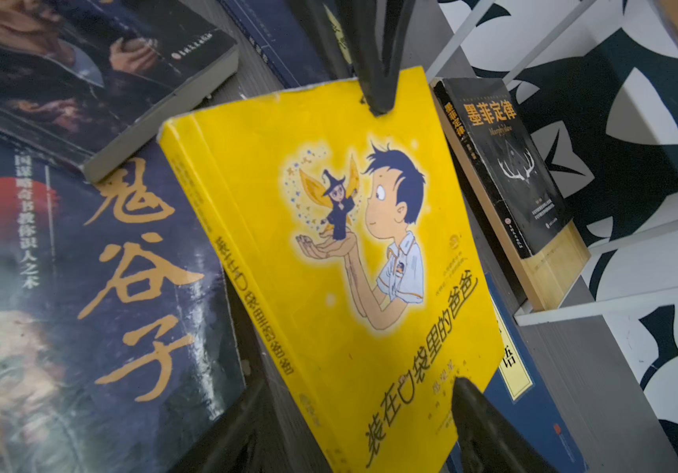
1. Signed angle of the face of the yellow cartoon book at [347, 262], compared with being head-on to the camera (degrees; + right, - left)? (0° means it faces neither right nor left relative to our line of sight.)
34
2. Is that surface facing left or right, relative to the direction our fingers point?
Right
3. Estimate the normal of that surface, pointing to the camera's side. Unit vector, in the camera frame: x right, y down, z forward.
x=0.53, y=-0.05, z=-0.84
